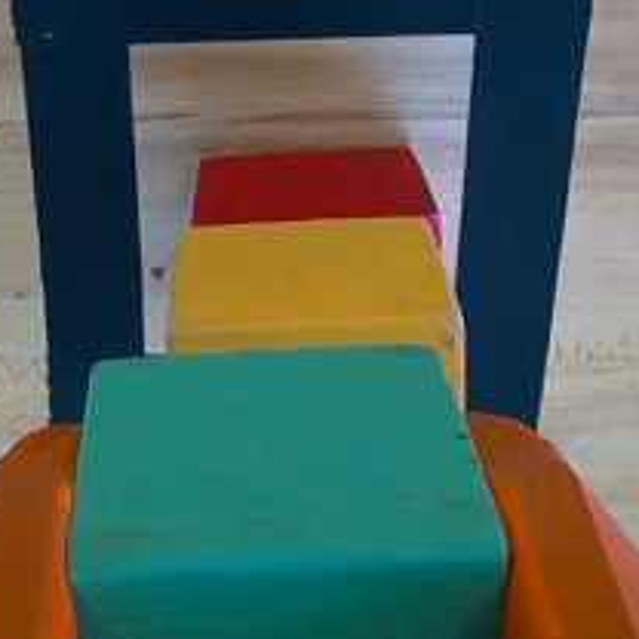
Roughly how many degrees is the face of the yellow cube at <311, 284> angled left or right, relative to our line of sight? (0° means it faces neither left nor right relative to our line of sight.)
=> right by 3°
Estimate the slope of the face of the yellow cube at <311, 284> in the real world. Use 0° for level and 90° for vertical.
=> 84°
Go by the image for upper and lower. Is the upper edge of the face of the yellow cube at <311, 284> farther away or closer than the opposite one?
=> farther away
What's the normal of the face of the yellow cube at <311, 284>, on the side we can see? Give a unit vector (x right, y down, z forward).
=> (0.03, -0.87, -0.49)
